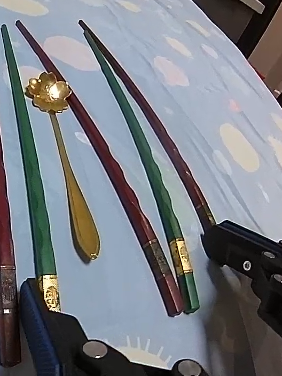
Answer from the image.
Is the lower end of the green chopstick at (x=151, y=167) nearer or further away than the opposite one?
nearer
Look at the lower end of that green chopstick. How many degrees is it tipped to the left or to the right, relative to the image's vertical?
right by 21 deg
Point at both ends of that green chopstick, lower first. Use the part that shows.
(x=192, y=312) and (x=84, y=32)
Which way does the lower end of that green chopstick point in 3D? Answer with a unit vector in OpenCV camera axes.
x=0.29, y=0.83, z=-0.47
